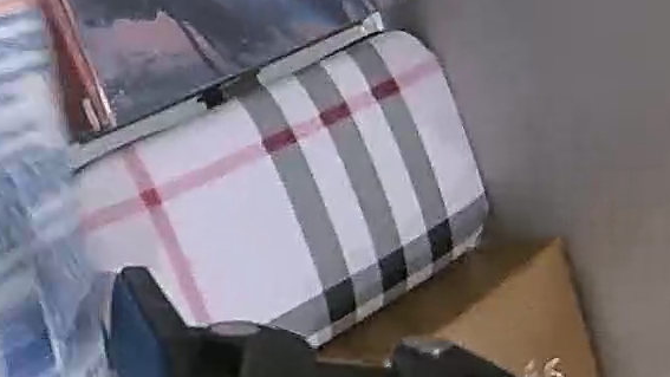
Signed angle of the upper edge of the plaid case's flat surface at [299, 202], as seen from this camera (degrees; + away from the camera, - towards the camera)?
5

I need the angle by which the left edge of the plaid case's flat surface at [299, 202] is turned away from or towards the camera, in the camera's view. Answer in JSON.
{"direction": "towards", "degrees": 27}

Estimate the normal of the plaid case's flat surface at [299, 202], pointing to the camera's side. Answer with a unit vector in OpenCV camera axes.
x=0.49, y=-0.09, z=-0.87

